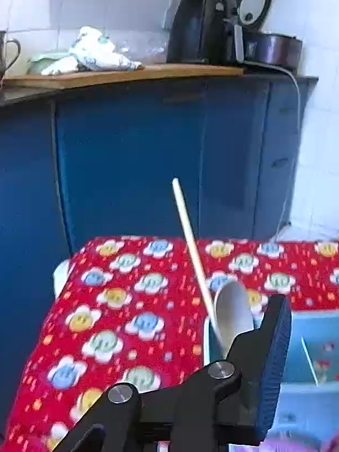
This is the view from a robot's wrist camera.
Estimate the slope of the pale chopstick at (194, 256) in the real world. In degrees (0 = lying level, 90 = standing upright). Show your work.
Ends: upper (175, 177); lower (218, 333)
Axis, lower to upper (right, down, forward): x=-0.22, y=-0.90, z=0.37
Up: x=-0.04, y=-0.88, z=-0.47
Result: 39 degrees
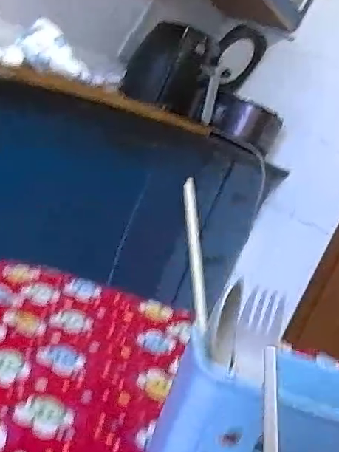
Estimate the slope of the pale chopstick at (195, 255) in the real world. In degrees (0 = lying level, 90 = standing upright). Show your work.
Ends: upper (188, 177); lower (203, 334)
Axis, lower to upper (right, down, forward): x=-0.06, y=-0.83, z=0.56
Up: x=0.34, y=-0.92, z=-0.21
Result: 38 degrees
